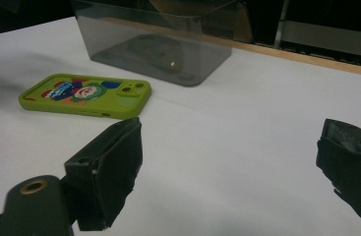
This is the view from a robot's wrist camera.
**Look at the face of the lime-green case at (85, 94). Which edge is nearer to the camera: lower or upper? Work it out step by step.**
Normal (right, down, forward): (-0.05, -0.77, -0.64)
Result: The lower edge

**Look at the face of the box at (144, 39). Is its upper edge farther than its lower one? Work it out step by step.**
Normal (right, down, forward): (-0.51, 0.57, -0.64)
Result: No

